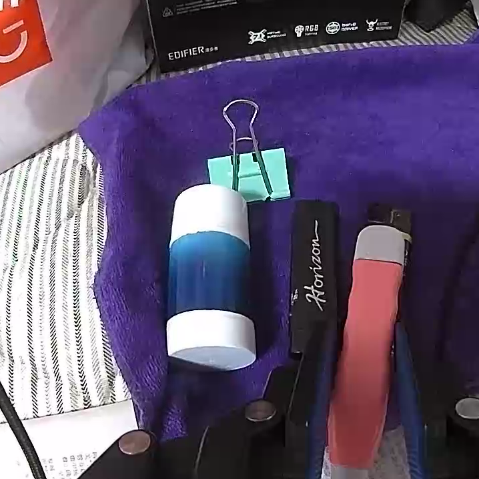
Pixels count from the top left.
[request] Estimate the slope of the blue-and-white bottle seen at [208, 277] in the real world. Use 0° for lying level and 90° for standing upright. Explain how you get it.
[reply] Ends: upper [212, 183]; lower [209, 371]
Axis, lower to upper (right, down, forward): x=-0.01, y=-0.84, z=0.55
Up: x=-0.13, y=-0.55, z=-0.82
Result: 1°
